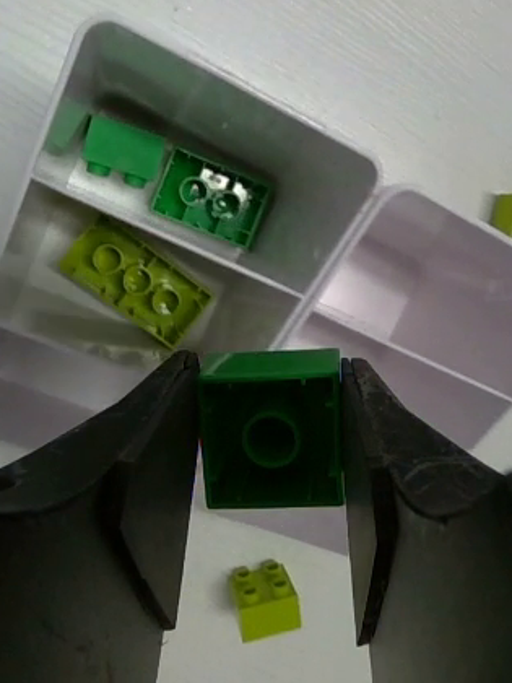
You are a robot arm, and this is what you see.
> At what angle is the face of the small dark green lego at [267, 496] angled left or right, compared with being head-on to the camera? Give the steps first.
Normal (right, down, forward): [-0.15, 0.19, -0.97]
Result: 8 degrees left
